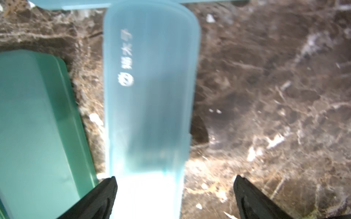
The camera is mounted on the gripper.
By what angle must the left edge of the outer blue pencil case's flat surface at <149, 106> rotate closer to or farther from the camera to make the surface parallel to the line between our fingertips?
Turn it 2° farther from the camera.
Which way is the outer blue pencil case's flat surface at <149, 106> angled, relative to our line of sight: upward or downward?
Downward.
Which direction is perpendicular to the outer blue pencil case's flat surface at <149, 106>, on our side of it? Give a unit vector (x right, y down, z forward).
[0.04, 0.20, -0.98]
